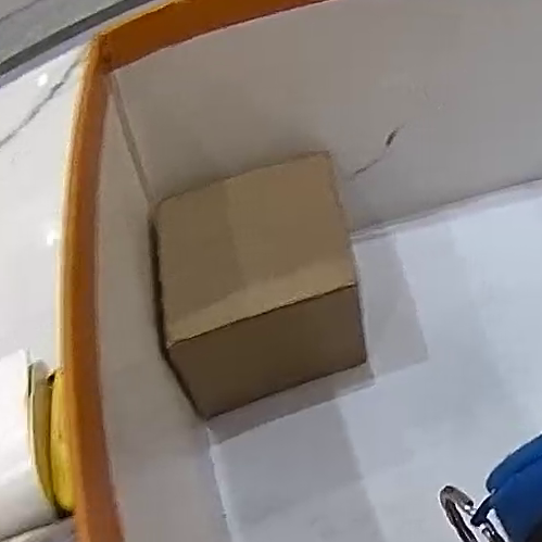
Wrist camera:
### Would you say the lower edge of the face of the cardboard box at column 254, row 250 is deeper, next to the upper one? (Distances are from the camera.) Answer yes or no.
no

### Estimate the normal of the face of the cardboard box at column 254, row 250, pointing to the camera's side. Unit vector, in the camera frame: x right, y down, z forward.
[-0.09, -0.60, -0.79]

